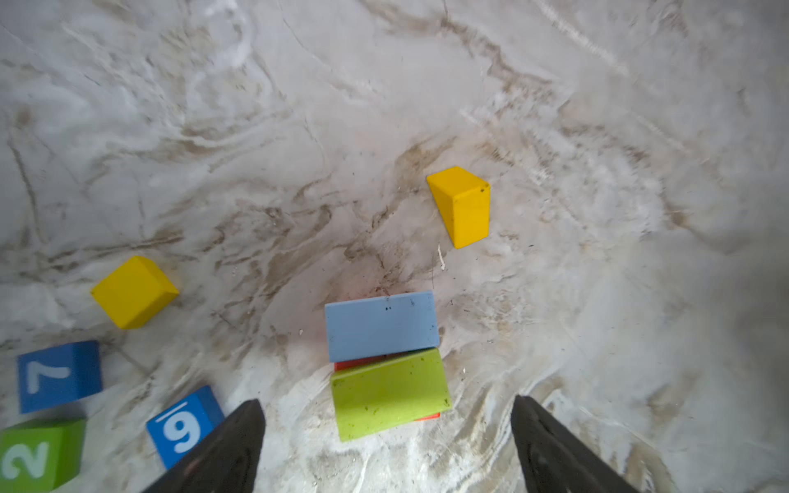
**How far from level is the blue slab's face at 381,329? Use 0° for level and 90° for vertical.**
2°

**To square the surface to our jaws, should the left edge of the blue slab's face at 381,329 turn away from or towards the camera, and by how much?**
turn it away from the camera by 6°

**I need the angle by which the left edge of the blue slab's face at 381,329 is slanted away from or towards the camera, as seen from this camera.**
towards by 5°

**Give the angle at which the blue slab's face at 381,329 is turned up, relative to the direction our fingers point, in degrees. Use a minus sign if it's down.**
35

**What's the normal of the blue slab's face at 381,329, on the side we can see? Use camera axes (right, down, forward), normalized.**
(0.12, -0.19, -0.97)

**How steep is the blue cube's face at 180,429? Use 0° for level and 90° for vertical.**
0°

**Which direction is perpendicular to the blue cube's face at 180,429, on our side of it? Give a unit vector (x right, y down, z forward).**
(0.13, -0.21, -0.97)

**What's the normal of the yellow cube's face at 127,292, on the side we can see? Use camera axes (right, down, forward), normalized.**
(0.12, -0.21, -0.97)

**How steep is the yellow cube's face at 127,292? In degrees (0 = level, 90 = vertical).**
1°

